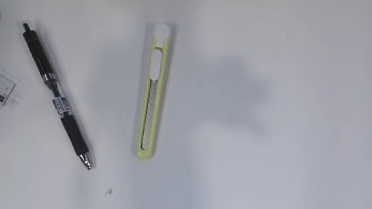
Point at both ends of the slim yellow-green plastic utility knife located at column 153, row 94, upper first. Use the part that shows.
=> column 161, row 24 and column 145, row 159
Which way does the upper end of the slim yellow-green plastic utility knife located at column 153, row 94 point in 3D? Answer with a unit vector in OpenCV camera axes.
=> x=0.14, y=-0.99, z=0.02
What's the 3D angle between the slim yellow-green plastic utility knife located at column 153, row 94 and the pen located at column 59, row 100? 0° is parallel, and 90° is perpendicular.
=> 31°.
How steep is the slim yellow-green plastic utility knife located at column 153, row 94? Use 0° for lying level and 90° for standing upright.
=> 3°.
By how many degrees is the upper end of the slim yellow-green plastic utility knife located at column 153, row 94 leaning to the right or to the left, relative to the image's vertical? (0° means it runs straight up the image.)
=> 7° to the right.
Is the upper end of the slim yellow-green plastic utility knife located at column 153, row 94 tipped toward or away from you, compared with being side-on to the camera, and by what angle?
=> 2° away from me.
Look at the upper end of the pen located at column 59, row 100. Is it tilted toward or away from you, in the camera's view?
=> Away from me.
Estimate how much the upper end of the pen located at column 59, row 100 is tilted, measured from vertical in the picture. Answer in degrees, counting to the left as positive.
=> 24
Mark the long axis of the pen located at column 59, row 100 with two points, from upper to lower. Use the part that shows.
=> column 24, row 23 and column 90, row 168
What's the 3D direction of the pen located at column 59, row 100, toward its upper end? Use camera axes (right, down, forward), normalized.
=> x=-0.38, y=-0.92, z=0.12
